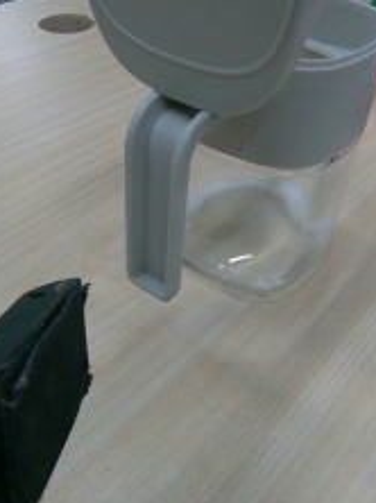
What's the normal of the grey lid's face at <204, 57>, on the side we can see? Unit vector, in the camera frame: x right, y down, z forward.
(-0.59, 0.59, -0.55)
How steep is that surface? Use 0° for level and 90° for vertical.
86 degrees
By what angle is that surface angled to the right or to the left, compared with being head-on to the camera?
left by 38 degrees
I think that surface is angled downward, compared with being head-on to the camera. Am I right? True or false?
true
